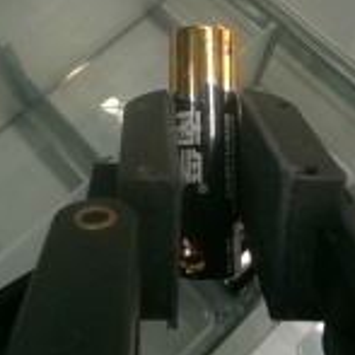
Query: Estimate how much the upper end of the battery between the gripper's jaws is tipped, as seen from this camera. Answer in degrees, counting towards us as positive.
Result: 1
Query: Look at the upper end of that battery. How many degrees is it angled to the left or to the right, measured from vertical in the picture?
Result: 1 degree to the left
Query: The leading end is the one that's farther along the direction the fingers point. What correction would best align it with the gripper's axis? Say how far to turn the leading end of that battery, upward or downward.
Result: Turn it 69 degrees downward
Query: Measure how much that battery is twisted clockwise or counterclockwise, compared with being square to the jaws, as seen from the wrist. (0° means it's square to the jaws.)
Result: 2 degrees counterclockwise
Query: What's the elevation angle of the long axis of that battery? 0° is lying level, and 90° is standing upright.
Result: 18 degrees
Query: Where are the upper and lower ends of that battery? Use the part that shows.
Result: x=207, y=26 and x=214, y=279
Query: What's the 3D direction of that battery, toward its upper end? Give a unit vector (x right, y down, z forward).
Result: x=-0.02, y=-1.00, z=-0.07
